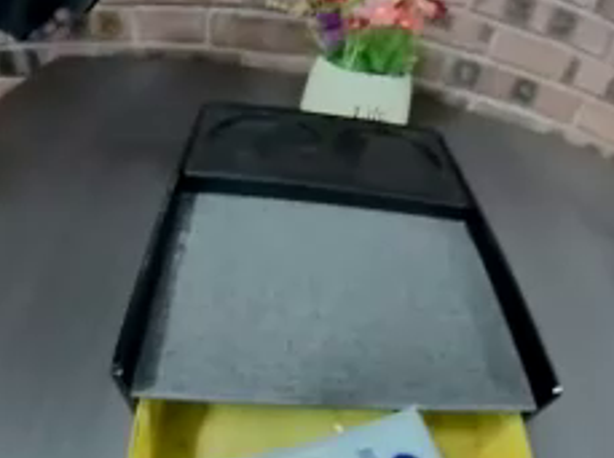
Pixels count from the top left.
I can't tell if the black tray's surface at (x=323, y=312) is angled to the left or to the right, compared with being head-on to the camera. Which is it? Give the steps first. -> Normal (right, down, forward): [0.14, -0.76, -0.64]
Result: To the right
